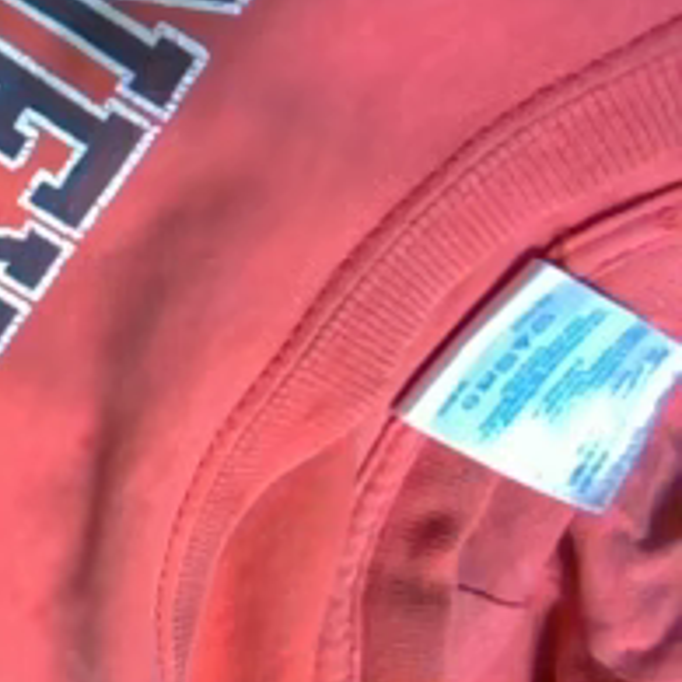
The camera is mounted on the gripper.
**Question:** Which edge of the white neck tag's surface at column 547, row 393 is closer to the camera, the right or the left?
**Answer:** Left.

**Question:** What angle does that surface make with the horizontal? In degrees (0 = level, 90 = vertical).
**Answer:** 5°.

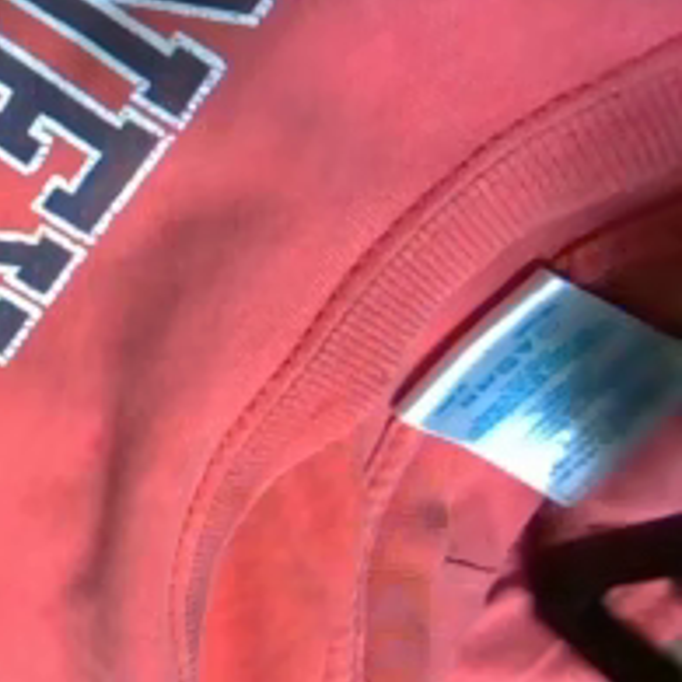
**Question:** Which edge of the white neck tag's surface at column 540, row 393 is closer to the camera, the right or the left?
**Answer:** Left.

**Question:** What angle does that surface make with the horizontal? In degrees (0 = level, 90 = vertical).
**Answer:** 9°.

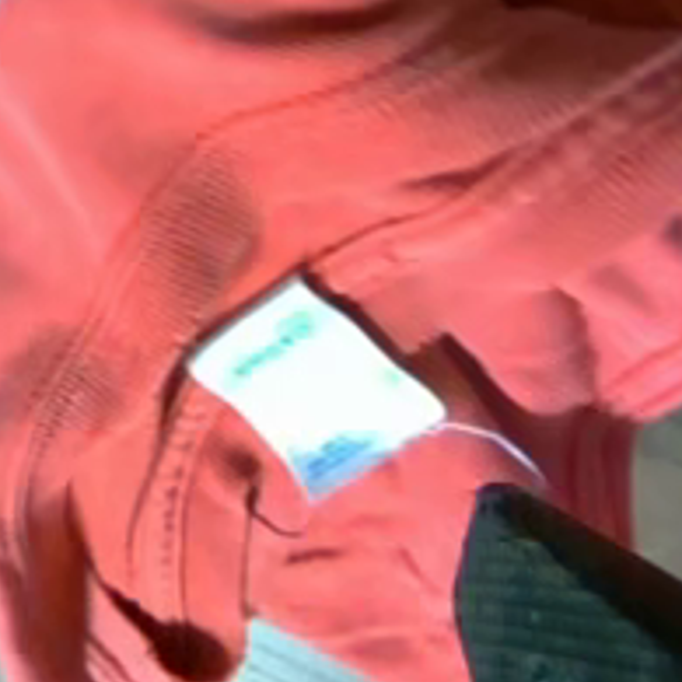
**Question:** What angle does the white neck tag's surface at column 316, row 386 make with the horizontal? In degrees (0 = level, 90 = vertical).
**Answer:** 7°.

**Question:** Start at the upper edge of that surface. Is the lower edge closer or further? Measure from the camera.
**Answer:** Further.

